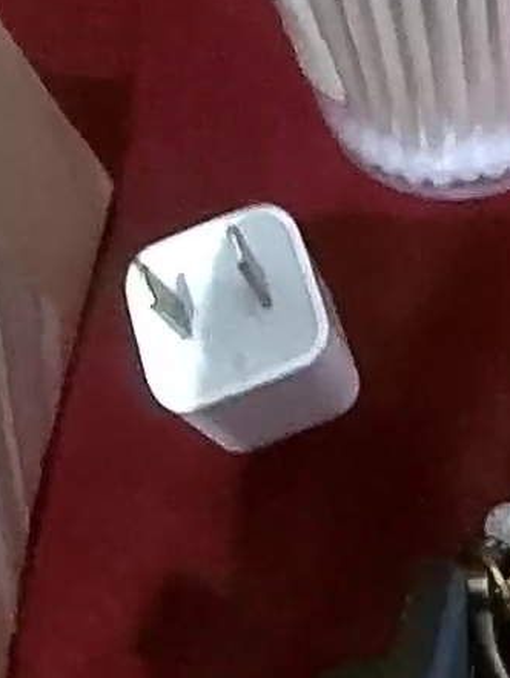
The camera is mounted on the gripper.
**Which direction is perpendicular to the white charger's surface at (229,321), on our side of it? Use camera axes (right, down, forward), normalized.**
[-0.26, -0.27, -0.93]

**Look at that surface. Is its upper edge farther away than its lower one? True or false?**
true

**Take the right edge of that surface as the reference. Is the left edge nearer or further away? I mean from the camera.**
further away

